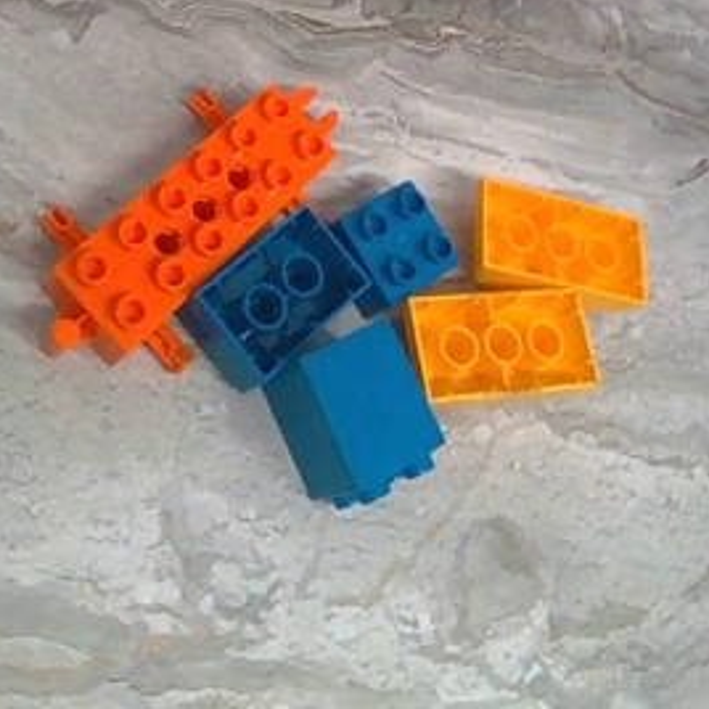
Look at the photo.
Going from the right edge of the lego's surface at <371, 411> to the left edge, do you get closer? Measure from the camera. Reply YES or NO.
YES

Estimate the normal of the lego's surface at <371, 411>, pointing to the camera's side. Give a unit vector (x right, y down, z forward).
[0.43, -0.18, -0.89]

